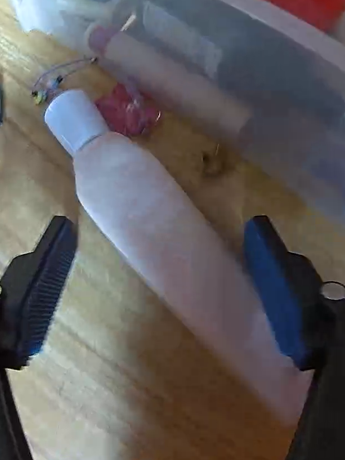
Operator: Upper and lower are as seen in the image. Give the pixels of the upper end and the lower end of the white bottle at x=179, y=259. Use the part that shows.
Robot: x=60, y=94 and x=306, y=412
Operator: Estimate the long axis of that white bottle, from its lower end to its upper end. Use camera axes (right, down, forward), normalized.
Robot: x=-0.60, y=-0.79, z=0.09
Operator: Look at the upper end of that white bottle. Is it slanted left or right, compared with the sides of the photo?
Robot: Left.
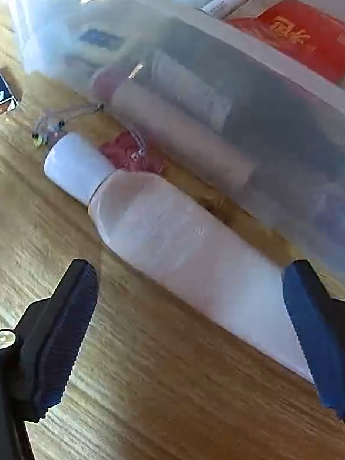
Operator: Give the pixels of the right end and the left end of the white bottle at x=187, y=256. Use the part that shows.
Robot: x=324, y=360 and x=55, y=144
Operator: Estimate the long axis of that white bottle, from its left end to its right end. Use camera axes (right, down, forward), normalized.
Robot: x=0.77, y=0.63, z=-0.11
